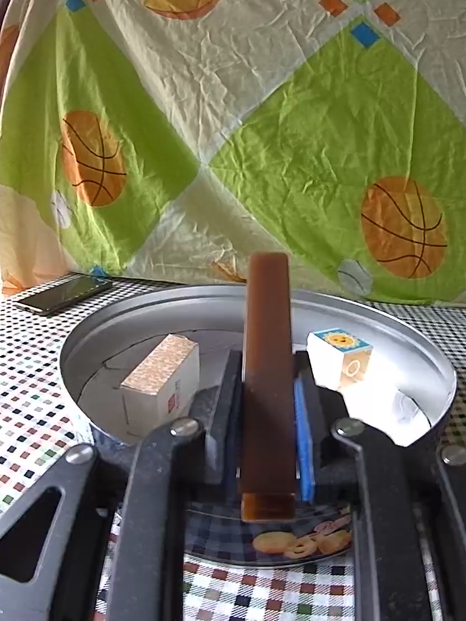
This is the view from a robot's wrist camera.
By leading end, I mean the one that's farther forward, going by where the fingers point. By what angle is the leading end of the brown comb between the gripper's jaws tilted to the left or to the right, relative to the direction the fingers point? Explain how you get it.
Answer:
Ends: upper x=269, y=253; lower x=266, y=522
Axis, lower to upper (right, down, forward): [0.07, -0.83, 0.55]
Fingers: [0.08, -0.36, 0.93]
Result: Right by 1°
